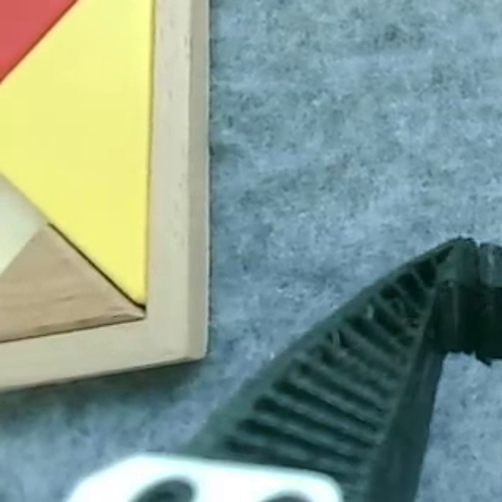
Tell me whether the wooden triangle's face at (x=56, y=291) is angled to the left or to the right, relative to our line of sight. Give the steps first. Normal (right, down, forward): x=-0.46, y=-0.13, z=-0.88
Result: left
